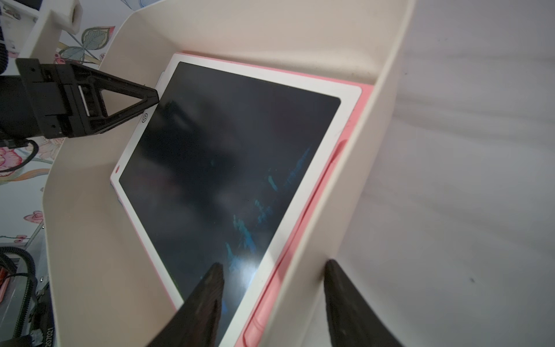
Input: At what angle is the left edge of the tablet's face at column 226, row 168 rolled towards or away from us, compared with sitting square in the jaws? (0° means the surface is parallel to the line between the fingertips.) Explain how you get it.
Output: Normal (right, down, forward): x=-0.50, y=-0.20, z=-0.85
Line between the fingertips: x=1.00, y=0.01, z=0.03
Result: Away by 31°
